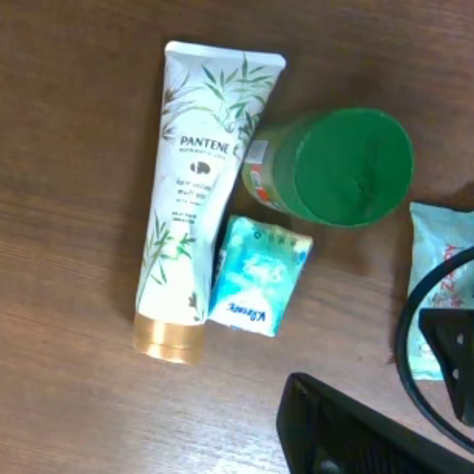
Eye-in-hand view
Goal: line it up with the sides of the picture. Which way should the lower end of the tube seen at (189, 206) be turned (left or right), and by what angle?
turn it 12 degrees right
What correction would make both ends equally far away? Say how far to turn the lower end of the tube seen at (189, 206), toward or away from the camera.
turn it 3 degrees away from the camera
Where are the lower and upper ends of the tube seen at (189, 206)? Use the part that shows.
(157, 358) and (221, 46)
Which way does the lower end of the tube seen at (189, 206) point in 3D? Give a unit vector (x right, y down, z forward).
(-0.20, 0.98, 0.00)
